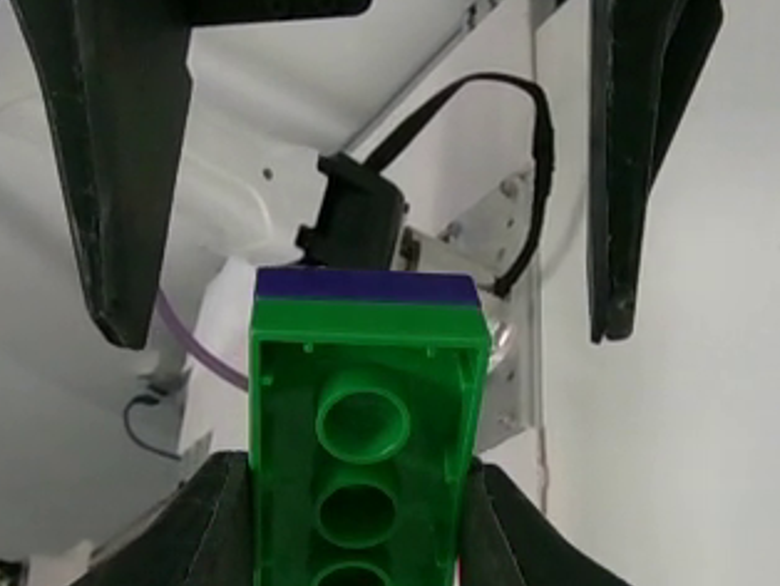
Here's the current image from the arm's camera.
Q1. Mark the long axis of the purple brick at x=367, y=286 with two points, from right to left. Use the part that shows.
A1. x=478, y=289 and x=257, y=284

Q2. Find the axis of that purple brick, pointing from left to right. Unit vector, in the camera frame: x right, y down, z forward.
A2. (1.00, 0.02, 0.06)

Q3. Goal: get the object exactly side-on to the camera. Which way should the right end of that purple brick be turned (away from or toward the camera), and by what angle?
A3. Turn it 2 degrees toward the camera.

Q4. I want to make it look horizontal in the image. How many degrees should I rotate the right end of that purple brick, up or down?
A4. Turn it 1 degree up.

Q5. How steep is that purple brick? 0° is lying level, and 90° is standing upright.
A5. 59 degrees.

